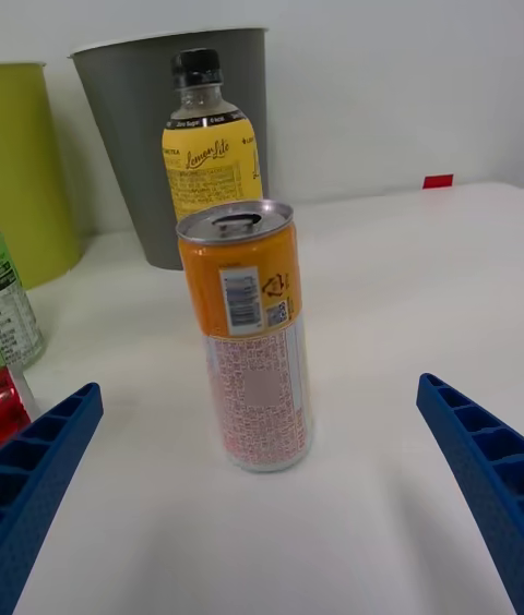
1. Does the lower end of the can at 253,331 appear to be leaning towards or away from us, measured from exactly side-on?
Away from us
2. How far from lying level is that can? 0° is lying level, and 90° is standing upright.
89°
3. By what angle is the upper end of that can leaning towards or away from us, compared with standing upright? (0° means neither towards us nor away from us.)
0°
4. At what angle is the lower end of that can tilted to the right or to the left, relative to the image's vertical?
8° to the right
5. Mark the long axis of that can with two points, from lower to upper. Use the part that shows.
273,470 and 235,202
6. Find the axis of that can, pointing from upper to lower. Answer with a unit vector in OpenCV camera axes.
(0.11, 0.85, 0.51)
